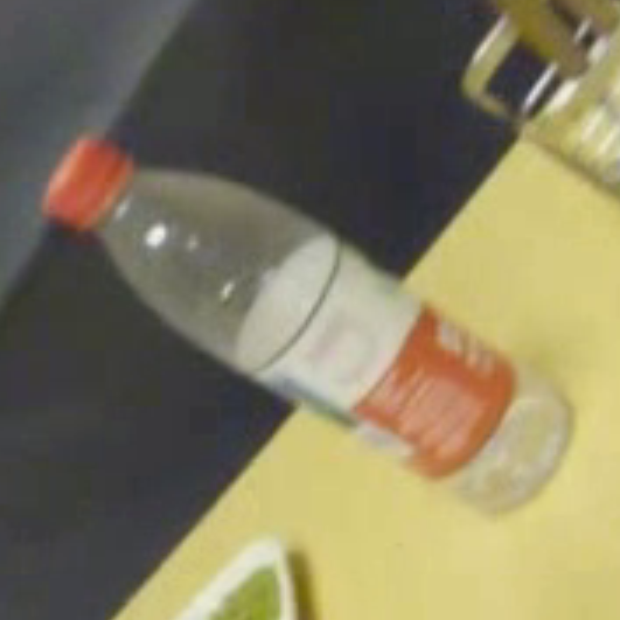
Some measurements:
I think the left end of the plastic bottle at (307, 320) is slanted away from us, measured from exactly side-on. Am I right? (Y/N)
N
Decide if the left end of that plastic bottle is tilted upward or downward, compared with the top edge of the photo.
upward
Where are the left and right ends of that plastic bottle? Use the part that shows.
(60, 169) and (547, 479)
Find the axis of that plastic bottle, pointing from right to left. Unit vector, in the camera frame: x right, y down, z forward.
x=-0.78, y=-0.57, z=-0.25
